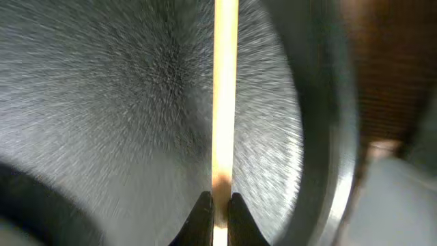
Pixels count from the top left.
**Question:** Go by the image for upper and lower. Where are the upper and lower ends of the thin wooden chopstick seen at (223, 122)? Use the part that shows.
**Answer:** (224, 0) and (220, 245)

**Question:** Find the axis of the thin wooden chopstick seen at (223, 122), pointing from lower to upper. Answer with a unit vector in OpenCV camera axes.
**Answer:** [0.01, -0.99, -0.16]

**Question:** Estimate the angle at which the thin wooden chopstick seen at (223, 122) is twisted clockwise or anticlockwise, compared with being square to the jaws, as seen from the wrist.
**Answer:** 0 degrees

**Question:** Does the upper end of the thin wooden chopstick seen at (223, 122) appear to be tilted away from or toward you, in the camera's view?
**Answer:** toward me

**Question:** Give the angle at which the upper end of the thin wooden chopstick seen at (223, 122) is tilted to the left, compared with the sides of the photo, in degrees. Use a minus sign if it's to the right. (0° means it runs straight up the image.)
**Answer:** -1

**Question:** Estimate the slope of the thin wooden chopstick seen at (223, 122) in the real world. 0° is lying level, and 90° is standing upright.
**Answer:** 17 degrees

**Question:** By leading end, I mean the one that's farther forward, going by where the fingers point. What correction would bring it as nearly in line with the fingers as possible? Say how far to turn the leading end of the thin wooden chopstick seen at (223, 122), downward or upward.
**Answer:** turn it 74 degrees downward

